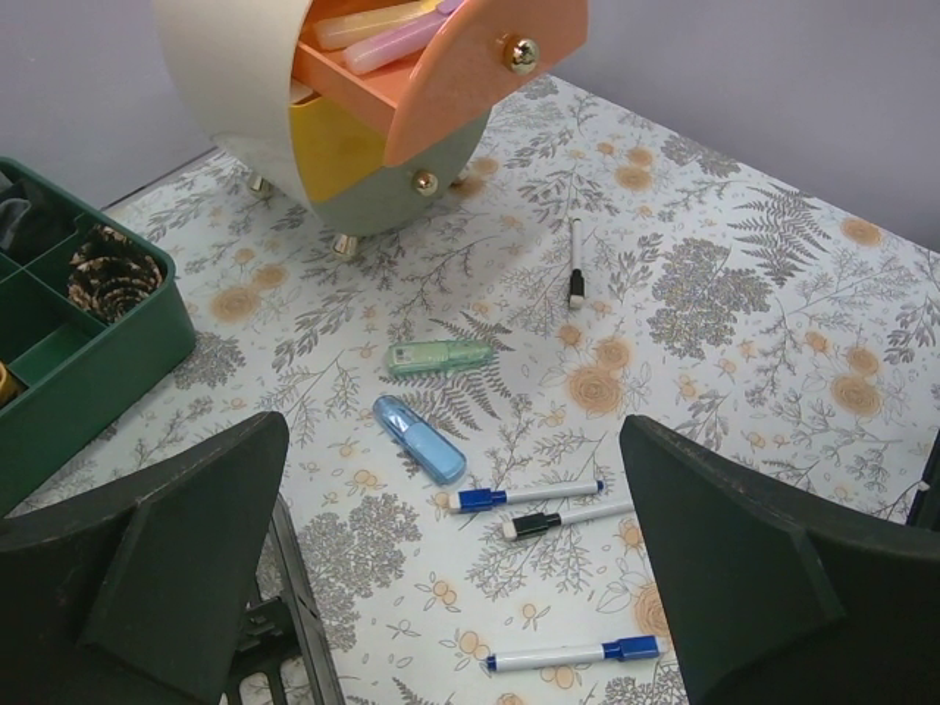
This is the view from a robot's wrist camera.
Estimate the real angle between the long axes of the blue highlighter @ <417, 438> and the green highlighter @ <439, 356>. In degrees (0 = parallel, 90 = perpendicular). 58 degrees.
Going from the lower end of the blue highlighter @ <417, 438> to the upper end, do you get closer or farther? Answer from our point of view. Farther.
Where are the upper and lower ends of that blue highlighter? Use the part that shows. <378, 398> and <458, 479>
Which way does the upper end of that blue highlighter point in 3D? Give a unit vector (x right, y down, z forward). x=-0.69, y=-0.59, z=0.43
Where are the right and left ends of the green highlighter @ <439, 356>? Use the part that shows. <493, 352> and <386, 360>
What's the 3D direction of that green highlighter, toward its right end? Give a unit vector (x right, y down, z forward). x=0.97, y=-0.07, z=0.24
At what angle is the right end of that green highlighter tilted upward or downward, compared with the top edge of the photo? 4 degrees up.
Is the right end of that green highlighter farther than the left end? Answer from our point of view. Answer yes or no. Yes.
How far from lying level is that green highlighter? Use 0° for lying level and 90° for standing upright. 5 degrees.
